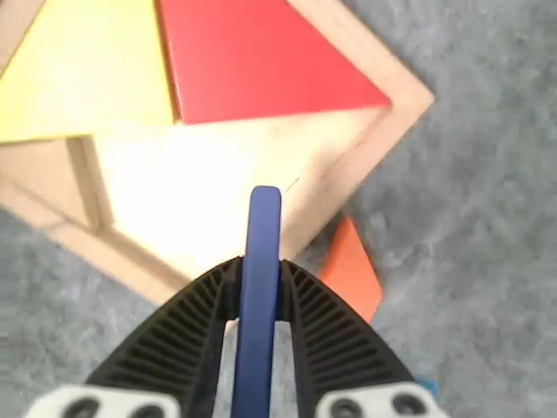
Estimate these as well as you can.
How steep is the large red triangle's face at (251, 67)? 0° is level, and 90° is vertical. 2°
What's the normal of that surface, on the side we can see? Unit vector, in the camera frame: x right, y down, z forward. [0.02, 0.29, -0.96]
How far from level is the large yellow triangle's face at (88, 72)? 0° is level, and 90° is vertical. 3°
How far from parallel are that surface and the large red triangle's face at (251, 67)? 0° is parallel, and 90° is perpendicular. 1°
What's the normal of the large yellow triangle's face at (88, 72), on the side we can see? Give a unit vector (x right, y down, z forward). [0.02, 0.27, -0.96]
